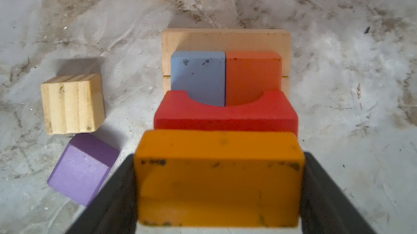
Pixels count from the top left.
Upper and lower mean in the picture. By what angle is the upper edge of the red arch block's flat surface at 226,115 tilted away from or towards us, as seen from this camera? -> 61° away
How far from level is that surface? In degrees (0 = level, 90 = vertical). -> 87°
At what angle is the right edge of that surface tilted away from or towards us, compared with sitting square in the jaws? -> 0°
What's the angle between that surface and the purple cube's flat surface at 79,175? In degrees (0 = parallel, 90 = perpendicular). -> 87°
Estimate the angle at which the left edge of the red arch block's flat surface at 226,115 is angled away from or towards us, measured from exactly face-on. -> 2° towards
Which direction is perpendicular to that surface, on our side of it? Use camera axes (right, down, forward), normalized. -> x=-0.01, y=-0.87, z=-0.48
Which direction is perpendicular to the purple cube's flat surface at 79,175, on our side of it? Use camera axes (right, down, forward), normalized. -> x=-0.05, y=0.43, z=-0.90
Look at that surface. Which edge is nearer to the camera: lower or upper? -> upper
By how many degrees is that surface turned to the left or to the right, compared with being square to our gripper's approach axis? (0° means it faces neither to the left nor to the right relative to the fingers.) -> 1° left
